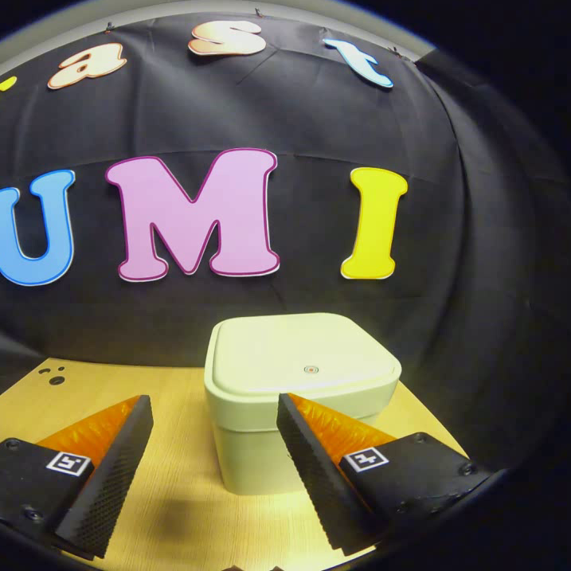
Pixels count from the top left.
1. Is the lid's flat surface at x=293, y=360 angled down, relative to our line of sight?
Nope
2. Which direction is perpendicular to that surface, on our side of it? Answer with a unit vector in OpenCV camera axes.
[0.00, -0.97, -0.25]
